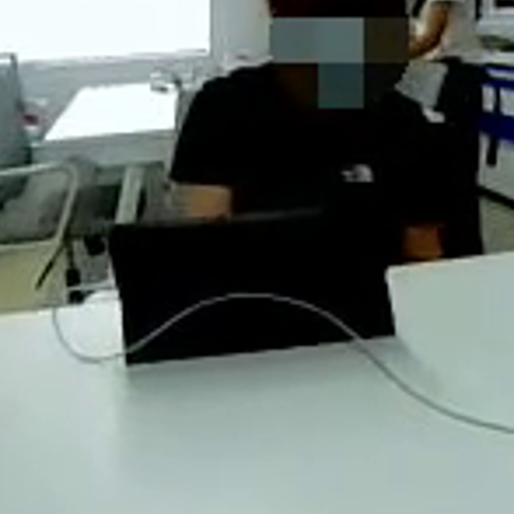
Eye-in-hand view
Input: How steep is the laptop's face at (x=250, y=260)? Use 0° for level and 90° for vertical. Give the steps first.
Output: Normal (right, down, forward): x=0.08, y=0.49, z=-0.87
Up: x=-0.06, y=-0.96, z=-0.29
Result: 77 degrees
